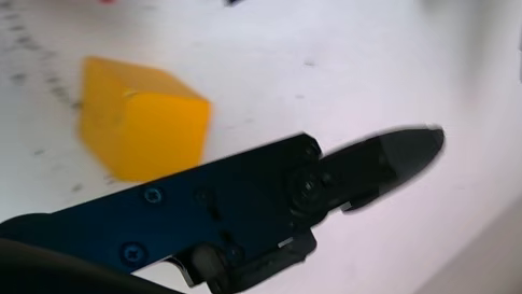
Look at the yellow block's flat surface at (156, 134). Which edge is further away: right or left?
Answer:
the right edge
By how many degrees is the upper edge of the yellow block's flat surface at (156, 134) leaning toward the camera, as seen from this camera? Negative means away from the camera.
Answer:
25
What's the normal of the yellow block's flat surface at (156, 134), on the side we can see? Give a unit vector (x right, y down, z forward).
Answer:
(0.57, 0.41, -0.71)
